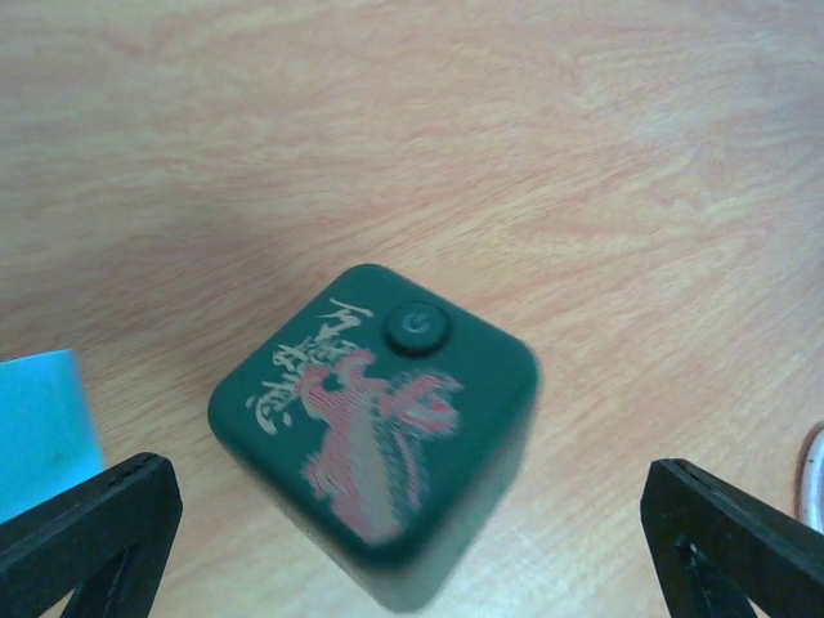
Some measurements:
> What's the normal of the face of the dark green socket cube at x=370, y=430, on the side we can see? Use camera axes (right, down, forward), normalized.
[-0.04, -0.61, -0.79]
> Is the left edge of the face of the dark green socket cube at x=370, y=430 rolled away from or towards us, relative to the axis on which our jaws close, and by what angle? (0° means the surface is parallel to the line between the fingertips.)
3 degrees away
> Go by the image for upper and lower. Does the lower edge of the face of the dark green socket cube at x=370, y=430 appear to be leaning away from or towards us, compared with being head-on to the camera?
towards
